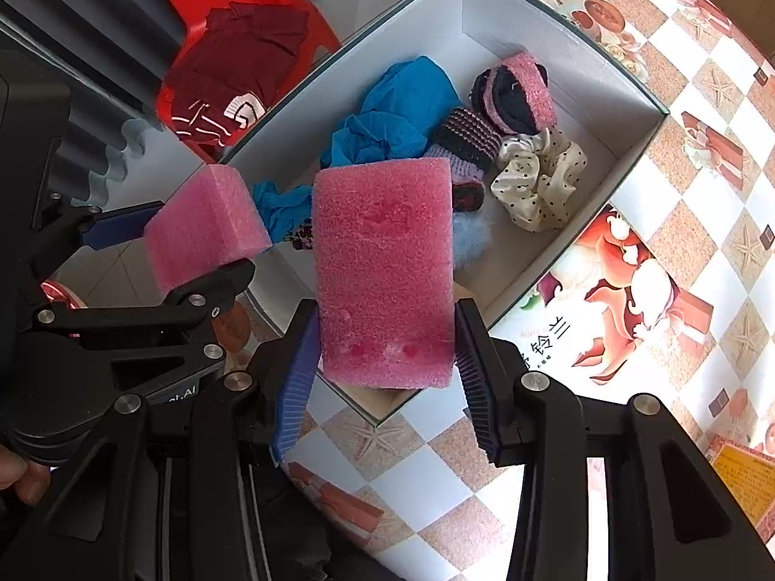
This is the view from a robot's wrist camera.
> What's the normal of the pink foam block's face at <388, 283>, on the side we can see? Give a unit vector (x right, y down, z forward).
x=-0.19, y=0.12, z=-0.97
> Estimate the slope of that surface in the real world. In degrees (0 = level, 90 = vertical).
8°
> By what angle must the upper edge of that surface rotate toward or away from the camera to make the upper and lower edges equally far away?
turn it away from the camera by 6°
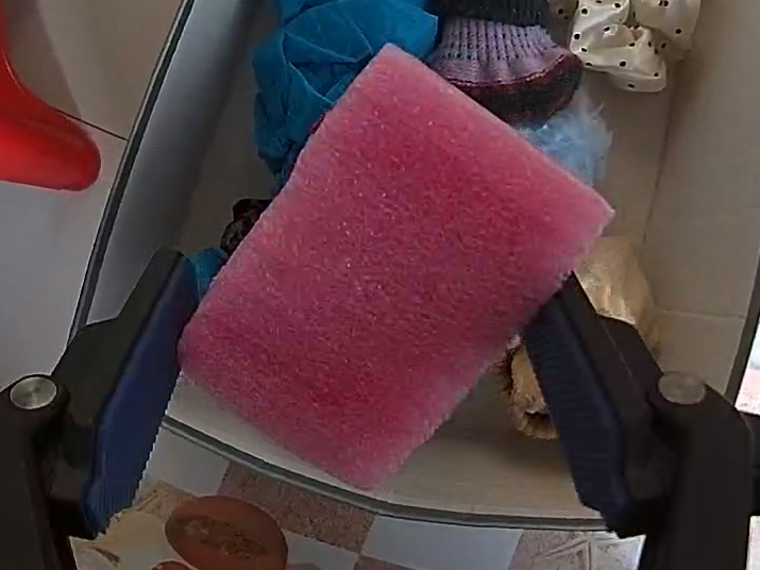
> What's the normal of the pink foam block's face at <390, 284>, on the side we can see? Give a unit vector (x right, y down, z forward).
x=-0.04, y=0.29, z=-0.96
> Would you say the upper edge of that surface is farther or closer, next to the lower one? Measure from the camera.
closer
